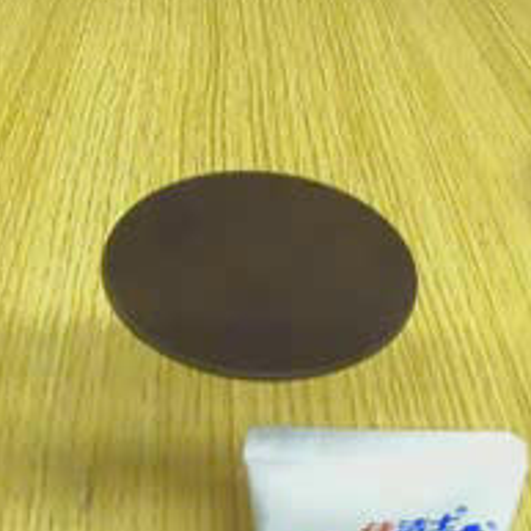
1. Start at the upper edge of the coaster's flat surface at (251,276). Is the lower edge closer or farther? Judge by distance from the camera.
Closer.
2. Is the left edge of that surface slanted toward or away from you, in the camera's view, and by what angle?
Toward by 8°.
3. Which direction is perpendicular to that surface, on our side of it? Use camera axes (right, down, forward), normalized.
(0.11, -0.71, -0.69)
